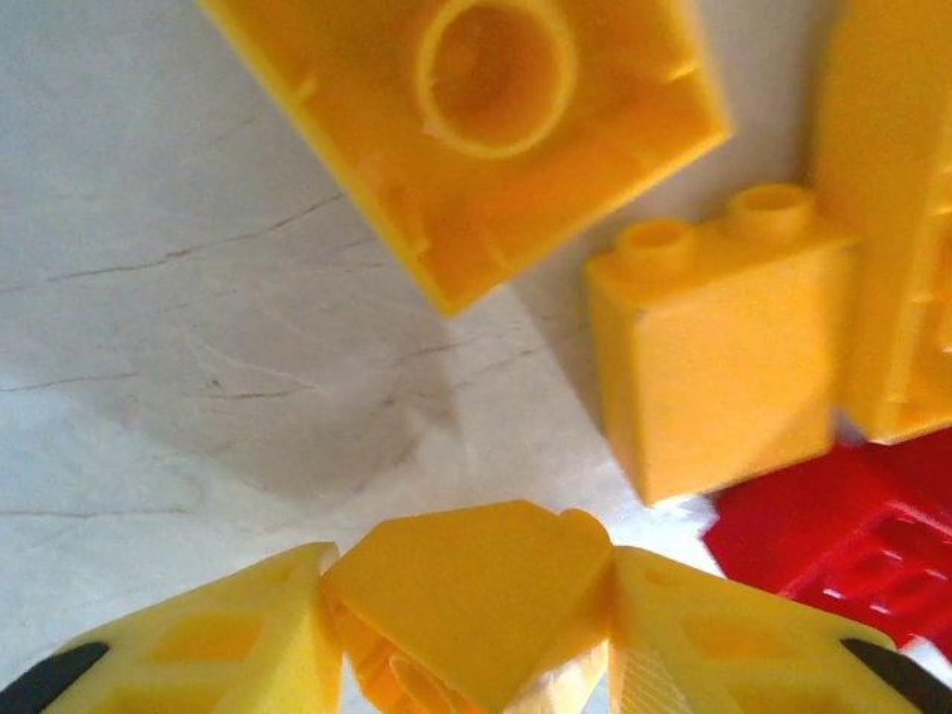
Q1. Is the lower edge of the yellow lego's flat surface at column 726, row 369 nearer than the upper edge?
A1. No

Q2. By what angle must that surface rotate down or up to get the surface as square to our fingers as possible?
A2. Turn it up by 7 deg

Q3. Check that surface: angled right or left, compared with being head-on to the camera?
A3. Right

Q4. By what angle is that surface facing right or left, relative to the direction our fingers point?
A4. Right by 9 deg

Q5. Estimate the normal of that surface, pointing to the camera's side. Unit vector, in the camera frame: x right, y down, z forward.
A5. (0.17, 0.53, -0.83)

